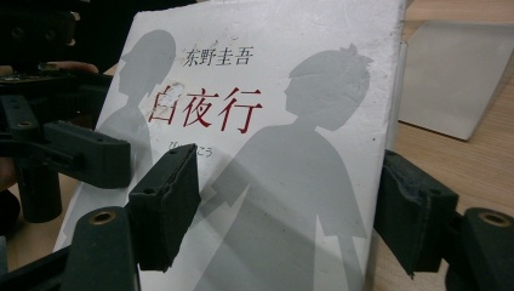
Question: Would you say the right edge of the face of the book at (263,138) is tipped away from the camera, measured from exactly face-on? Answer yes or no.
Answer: no

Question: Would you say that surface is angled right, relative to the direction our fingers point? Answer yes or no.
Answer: no

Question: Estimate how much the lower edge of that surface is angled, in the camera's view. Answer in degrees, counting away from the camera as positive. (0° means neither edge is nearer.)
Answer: -16

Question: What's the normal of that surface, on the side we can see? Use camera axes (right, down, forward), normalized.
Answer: x=-0.41, y=-0.24, z=-0.88

